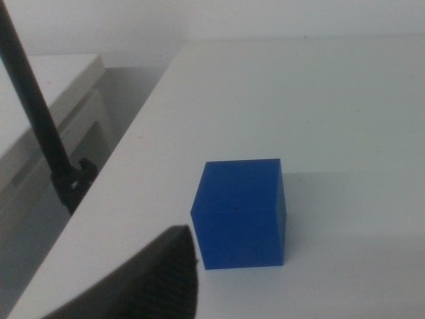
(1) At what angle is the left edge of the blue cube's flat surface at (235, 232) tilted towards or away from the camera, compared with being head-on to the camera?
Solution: Away from the camera by 6°.
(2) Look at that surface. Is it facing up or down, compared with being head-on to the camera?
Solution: Down.
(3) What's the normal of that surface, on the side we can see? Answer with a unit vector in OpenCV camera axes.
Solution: [-0.12, 0.61, -0.78]
